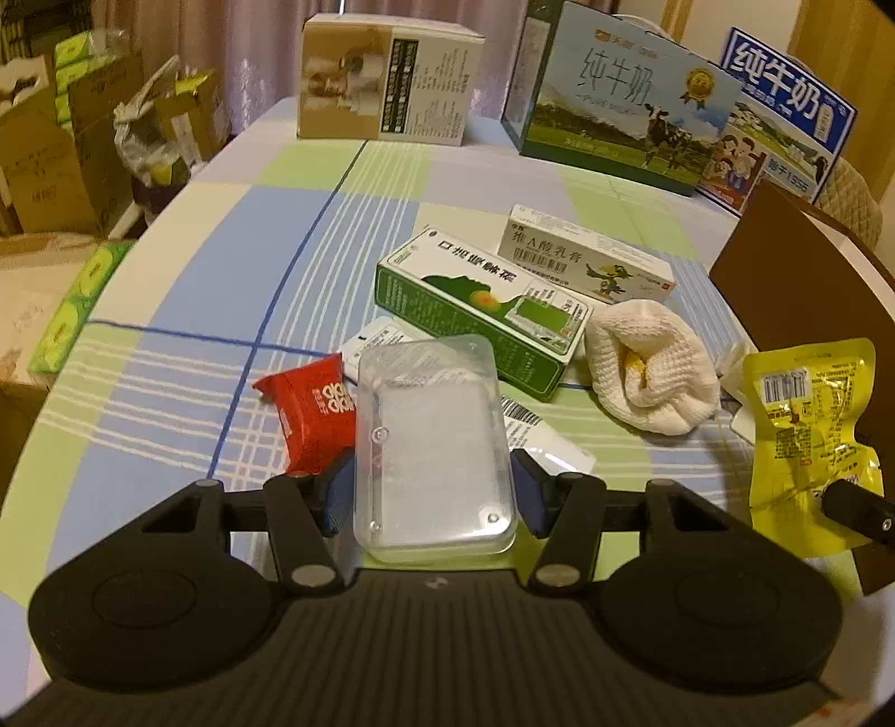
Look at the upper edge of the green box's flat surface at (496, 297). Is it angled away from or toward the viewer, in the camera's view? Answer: away
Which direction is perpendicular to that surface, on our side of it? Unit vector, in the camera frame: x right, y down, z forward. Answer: [0.17, -0.62, -0.77]
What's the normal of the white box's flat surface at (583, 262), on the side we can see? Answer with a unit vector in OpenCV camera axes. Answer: [-0.27, 0.71, -0.65]
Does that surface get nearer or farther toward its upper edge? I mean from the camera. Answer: nearer
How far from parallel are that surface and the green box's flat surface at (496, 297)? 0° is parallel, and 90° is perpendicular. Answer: 89 degrees
